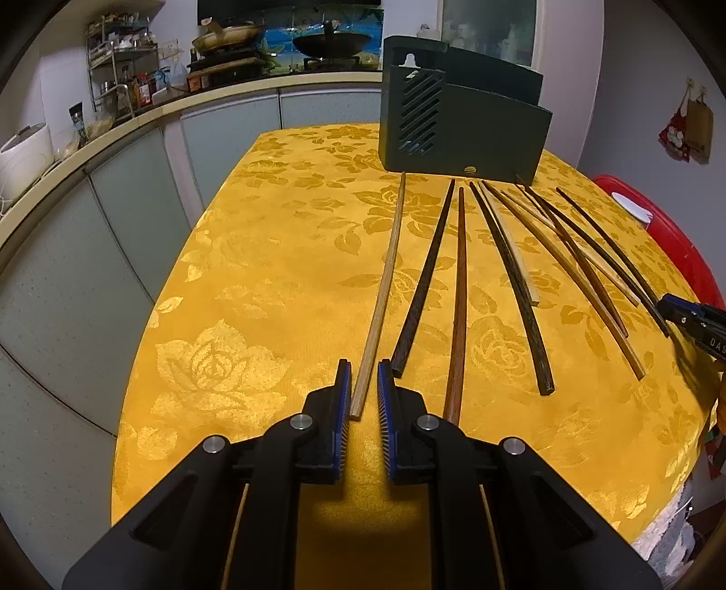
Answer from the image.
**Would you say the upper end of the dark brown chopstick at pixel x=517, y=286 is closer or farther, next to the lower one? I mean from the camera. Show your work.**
Ends: upper x=471, y=182; lower x=548, y=395
Axis, lower to upper (right, down, forward): (0.11, -0.72, 0.68)
Result: farther

